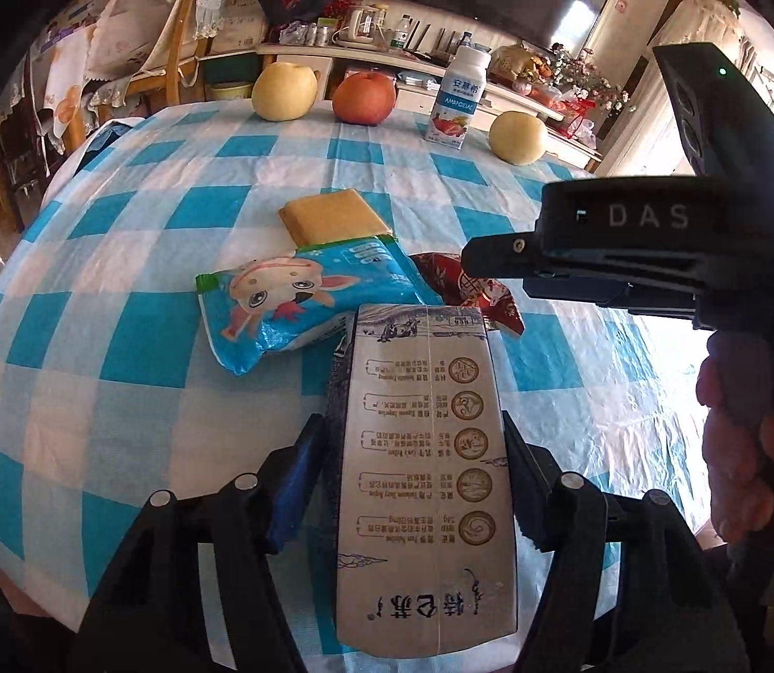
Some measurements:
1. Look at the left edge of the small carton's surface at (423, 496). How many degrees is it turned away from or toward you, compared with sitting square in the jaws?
4° toward me
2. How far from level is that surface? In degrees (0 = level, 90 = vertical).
13°
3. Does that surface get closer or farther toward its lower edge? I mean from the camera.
closer
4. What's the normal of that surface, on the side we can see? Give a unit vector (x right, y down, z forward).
[0.04, -0.67, -0.74]
